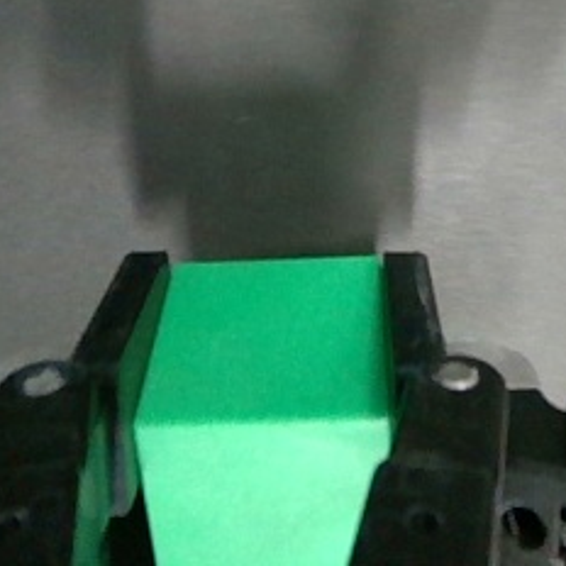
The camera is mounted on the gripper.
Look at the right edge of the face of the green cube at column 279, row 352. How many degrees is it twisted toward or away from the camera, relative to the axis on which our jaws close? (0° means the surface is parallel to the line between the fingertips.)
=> Toward by 3°
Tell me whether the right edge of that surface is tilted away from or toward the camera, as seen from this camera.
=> Toward
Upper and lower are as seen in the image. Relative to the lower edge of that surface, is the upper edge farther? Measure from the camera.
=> Yes
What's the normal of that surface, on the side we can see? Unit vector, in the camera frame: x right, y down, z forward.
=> (-0.10, -0.78, -0.62)
